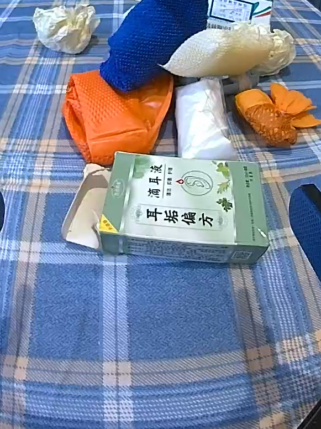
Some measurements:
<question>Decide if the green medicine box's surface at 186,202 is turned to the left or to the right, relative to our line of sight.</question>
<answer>to the right</answer>
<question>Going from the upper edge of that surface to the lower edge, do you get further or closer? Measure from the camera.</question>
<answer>closer</answer>
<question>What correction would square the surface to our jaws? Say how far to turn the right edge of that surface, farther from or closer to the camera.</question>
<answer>turn it 3° closer to the camera</answer>
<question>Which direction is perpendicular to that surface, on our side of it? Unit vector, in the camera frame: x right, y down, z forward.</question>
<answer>(0.08, -0.53, -0.84)</answer>
